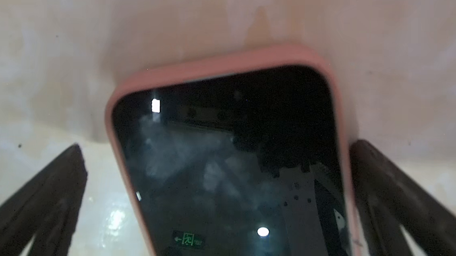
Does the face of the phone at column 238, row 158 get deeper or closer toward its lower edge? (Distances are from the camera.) Deeper
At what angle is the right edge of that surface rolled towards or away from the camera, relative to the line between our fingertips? 5 deg towards
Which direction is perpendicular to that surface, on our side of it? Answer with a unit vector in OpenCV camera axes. (-0.03, 0.63, -0.77)
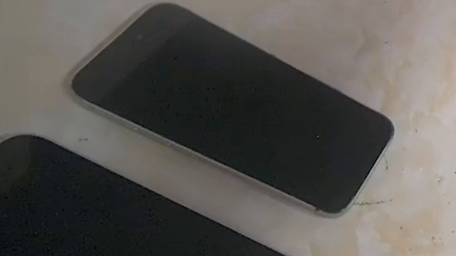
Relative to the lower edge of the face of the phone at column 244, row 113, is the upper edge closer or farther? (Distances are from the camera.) Farther
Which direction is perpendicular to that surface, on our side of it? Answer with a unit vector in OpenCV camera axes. (-0.04, -0.41, -0.91)
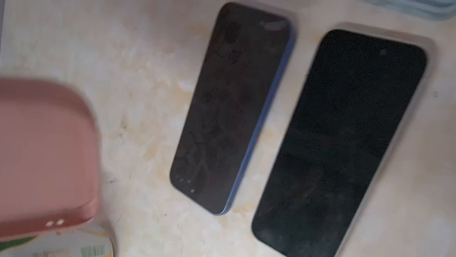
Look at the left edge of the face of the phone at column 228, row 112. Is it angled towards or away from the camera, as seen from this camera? Away
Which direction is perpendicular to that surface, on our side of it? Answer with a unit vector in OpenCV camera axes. (-0.55, -0.18, -0.81)
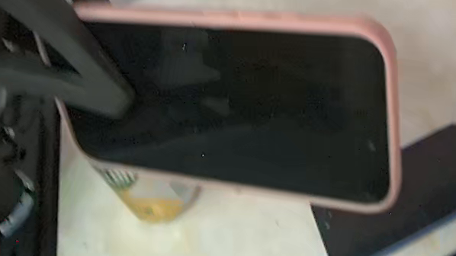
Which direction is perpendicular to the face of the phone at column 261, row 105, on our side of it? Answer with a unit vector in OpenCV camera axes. (-0.45, 0.57, -0.68)
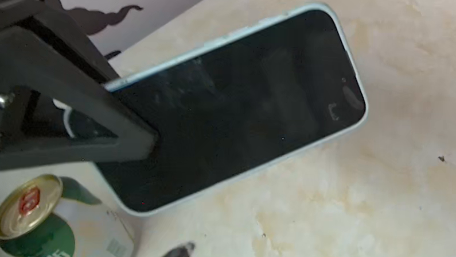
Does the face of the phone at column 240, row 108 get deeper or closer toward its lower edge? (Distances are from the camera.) Deeper
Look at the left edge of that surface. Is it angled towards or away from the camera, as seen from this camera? Away
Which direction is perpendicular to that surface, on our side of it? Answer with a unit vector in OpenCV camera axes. (-0.18, 0.48, -0.86)
